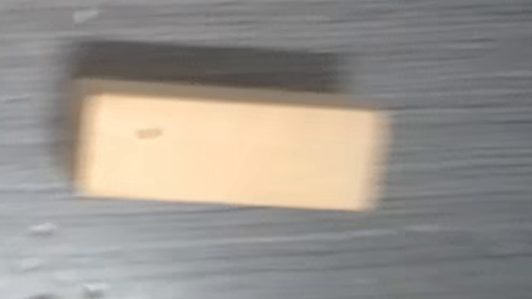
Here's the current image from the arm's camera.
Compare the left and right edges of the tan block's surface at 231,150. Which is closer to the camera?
left
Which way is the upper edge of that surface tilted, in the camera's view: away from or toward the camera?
toward
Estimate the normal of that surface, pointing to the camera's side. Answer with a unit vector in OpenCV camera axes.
[0.52, 0.31, -0.80]
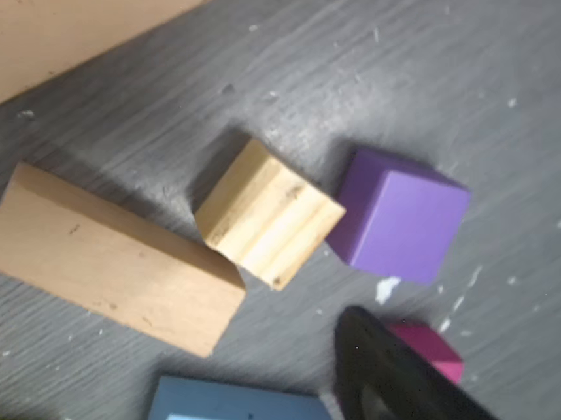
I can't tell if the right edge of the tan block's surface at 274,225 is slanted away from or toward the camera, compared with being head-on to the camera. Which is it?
away
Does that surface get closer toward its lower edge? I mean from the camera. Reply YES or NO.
NO
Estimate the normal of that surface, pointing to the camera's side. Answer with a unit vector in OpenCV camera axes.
[0.39, 0.47, -0.79]
